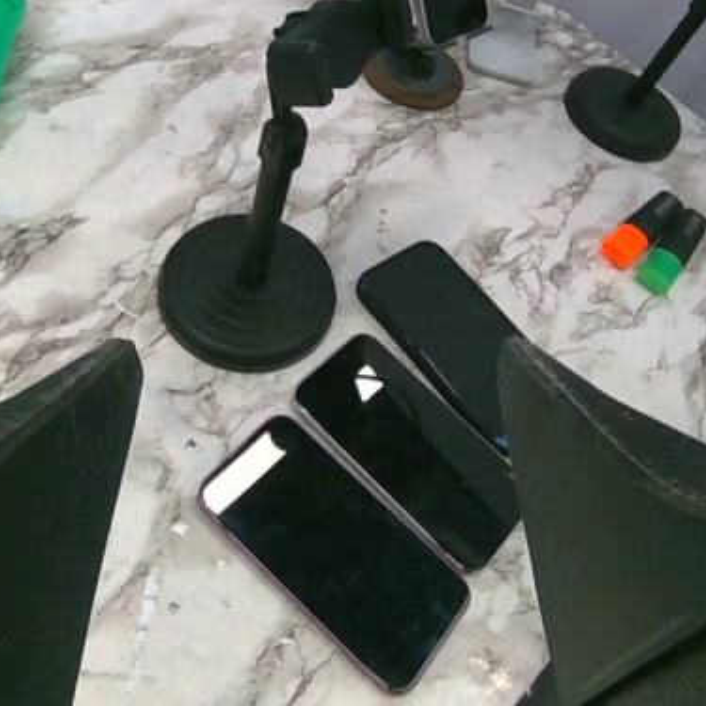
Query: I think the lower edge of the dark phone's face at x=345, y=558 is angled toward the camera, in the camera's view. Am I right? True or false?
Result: True.
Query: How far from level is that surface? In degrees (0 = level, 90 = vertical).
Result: 1°.
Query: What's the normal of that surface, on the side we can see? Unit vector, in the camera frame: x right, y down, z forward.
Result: [0.24, -0.46, -0.85]
